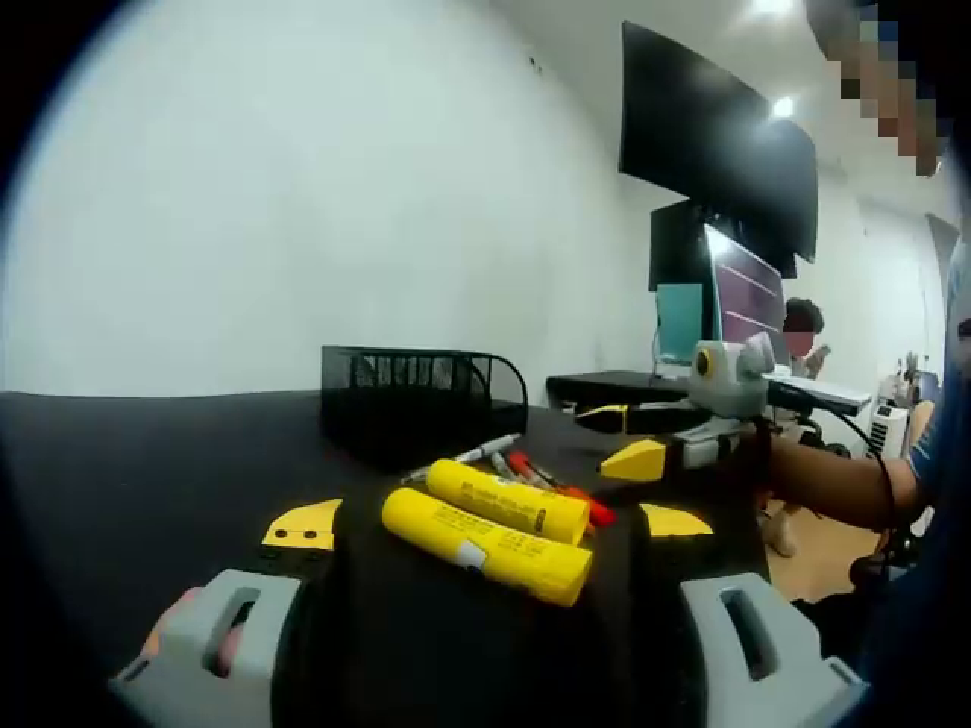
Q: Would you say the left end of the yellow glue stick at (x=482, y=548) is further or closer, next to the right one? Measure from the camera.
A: further
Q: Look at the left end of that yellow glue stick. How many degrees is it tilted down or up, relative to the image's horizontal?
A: 21° up
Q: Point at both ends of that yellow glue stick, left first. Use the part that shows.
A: (x=384, y=503) and (x=585, y=579)
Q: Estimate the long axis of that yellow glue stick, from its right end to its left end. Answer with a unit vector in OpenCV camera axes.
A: (-0.85, -0.07, 0.53)
